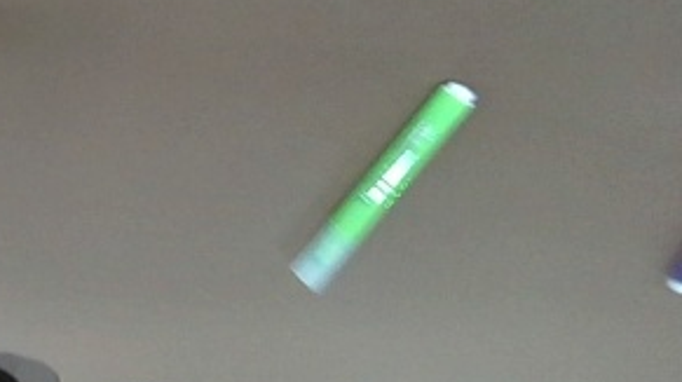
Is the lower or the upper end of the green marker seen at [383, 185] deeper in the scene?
The lower end.
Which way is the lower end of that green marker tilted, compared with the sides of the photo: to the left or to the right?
To the left.
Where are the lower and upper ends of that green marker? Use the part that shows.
[302, 281] and [465, 86]
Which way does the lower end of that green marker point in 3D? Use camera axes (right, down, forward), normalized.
[-0.60, 0.76, 0.26]
